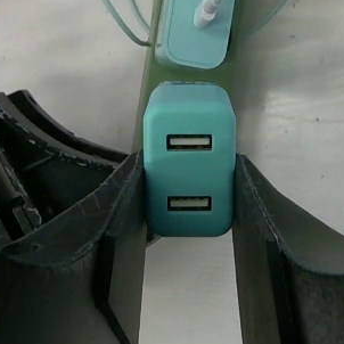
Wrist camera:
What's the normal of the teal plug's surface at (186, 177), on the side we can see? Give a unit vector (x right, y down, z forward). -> [-0.03, 0.35, -0.94]
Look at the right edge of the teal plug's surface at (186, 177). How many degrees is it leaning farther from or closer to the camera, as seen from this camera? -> 0°
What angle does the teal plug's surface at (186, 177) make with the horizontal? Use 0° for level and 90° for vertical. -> 36°
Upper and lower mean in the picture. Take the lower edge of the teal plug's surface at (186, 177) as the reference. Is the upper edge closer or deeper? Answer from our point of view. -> closer
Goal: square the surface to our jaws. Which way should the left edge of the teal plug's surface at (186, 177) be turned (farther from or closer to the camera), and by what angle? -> turn it 1° farther from the camera
